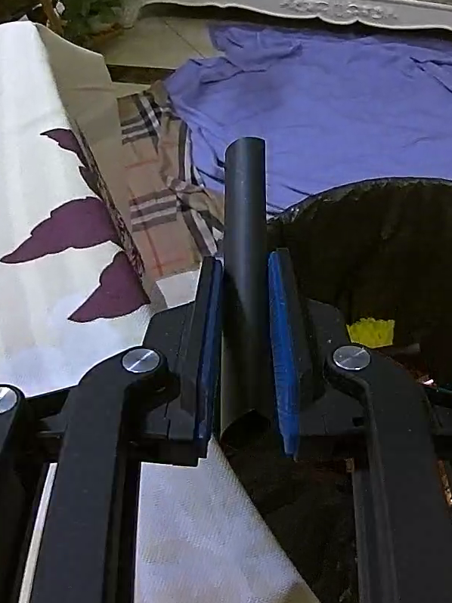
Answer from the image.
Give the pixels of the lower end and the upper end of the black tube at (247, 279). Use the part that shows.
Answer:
(251, 420) and (244, 137)
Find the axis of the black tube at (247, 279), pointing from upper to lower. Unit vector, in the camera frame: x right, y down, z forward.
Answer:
[-0.01, 0.88, -0.47]
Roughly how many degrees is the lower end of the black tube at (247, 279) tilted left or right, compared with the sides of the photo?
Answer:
1° right.
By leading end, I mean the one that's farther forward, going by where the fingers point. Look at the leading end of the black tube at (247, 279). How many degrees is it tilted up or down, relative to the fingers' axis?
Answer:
29° up.
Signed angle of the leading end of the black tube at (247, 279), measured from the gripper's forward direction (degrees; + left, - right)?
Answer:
1
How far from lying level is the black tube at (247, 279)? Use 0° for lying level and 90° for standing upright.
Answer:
1°.
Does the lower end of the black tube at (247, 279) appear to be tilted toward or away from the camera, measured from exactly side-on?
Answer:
Toward the camera.
